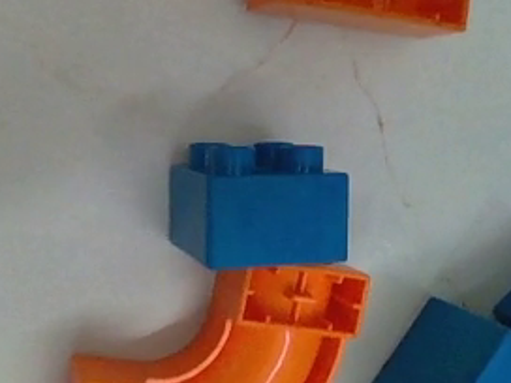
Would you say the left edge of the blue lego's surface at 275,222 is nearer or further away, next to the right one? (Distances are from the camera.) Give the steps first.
Normal (right, down, forward): x=0.35, y=0.13, z=-0.93
Result: nearer
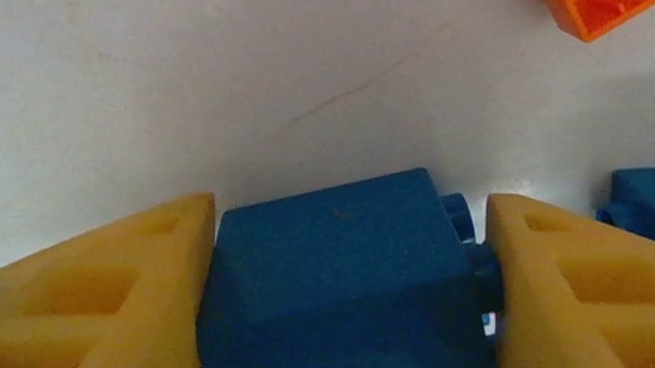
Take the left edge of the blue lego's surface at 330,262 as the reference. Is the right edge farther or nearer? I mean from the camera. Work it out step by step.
Normal (right, down, forward): x=-0.16, y=-0.86, z=-0.48
Result: nearer
